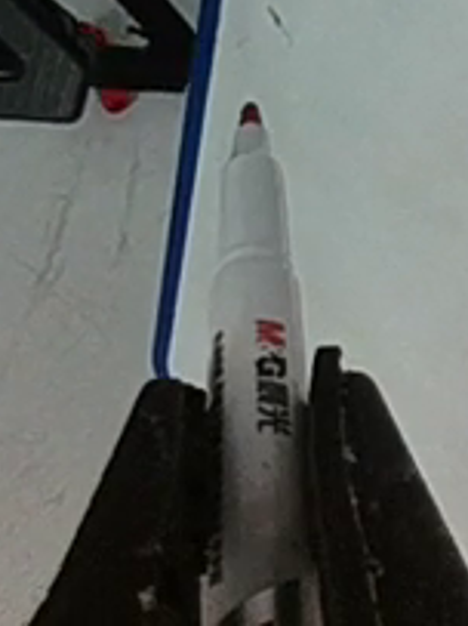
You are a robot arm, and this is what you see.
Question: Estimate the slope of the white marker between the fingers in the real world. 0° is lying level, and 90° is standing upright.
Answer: 28°

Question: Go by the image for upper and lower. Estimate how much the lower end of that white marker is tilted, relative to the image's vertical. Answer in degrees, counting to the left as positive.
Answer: -2

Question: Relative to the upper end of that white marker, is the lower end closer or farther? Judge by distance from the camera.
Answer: closer

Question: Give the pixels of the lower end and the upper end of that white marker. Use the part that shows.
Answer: (266, 625) and (247, 106)

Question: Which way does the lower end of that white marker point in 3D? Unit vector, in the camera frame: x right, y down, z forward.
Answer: (0.01, 0.69, -0.73)

